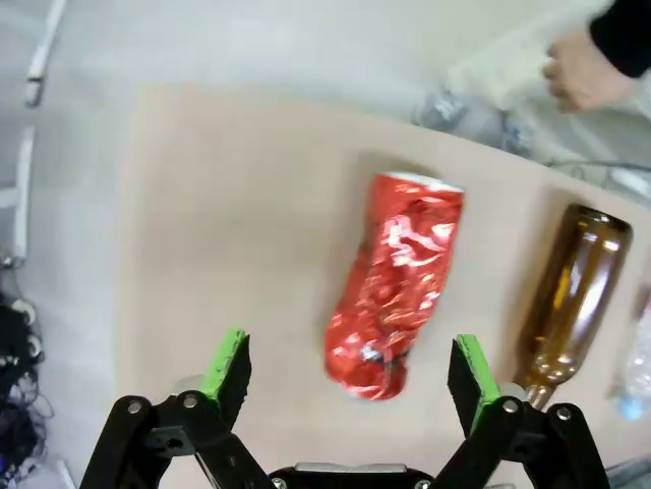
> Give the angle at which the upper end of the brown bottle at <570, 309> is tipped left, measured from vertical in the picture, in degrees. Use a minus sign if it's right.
-22
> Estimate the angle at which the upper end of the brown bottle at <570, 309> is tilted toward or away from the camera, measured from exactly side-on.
16° toward the camera
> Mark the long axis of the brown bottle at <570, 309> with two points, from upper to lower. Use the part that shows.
<604, 212> and <526, 402>
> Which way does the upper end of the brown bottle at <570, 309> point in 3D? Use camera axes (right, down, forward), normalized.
[0.19, -0.94, -0.29]
